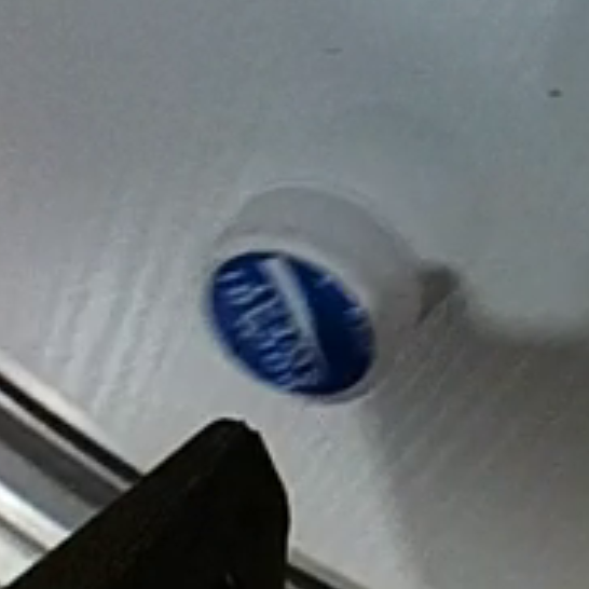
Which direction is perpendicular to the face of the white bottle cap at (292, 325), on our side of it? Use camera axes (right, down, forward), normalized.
(-0.38, 0.46, -0.80)
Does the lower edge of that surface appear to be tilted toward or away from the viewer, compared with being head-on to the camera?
Away from the viewer.
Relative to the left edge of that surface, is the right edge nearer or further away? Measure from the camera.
Nearer.
